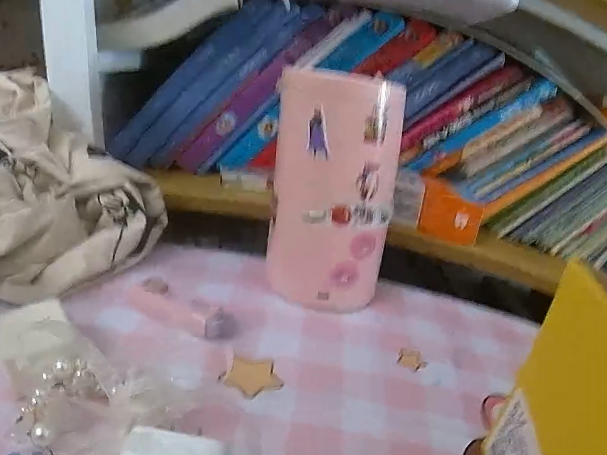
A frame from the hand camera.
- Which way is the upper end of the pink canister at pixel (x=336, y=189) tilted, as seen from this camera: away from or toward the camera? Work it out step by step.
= Ends: upper (x=347, y=72); lower (x=318, y=308)
Axis, lower to upper (right, down, forward): x=0.13, y=-0.94, z=-0.33
Result: Toward
